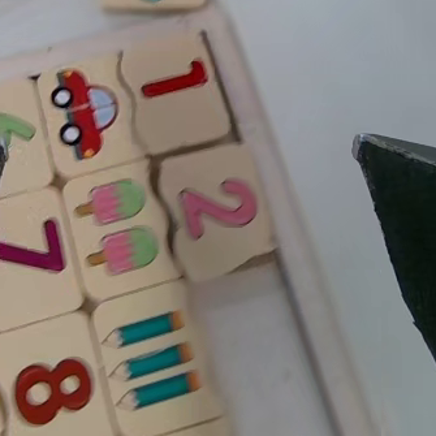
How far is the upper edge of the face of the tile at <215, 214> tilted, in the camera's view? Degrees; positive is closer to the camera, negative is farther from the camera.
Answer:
-4
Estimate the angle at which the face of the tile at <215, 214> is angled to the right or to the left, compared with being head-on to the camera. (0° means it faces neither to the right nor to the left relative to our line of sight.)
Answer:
to the right by 8°
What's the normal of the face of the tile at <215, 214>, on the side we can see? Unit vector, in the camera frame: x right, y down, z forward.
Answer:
(0.14, -0.07, -0.99)
